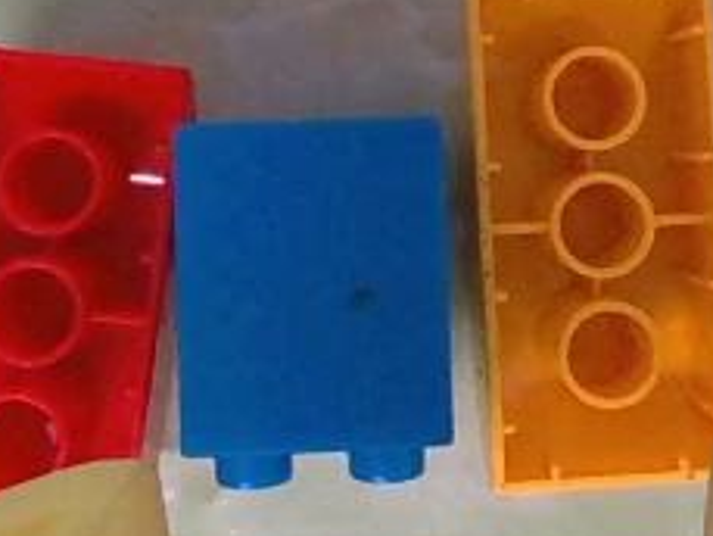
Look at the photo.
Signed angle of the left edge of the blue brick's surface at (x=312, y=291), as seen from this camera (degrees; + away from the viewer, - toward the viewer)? 2
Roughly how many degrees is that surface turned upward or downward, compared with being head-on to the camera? 7 degrees down
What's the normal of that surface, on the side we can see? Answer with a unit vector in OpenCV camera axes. (0.00, 0.10, -1.00)
